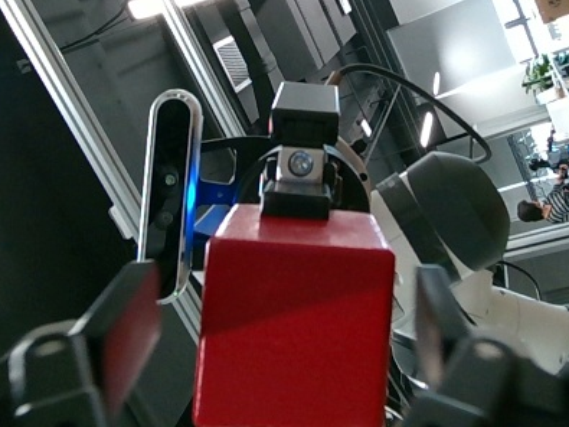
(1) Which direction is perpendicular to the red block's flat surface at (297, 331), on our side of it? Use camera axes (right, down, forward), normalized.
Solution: x=-0.06, y=0.14, z=-0.99
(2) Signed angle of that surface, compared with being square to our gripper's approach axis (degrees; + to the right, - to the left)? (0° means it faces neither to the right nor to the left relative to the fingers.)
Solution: 1
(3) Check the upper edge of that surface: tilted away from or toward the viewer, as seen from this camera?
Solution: Toward the viewer
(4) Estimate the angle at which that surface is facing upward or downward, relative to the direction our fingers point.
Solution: Upward by 12°
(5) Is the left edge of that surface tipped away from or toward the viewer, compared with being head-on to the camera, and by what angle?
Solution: Away from the viewer by 2°
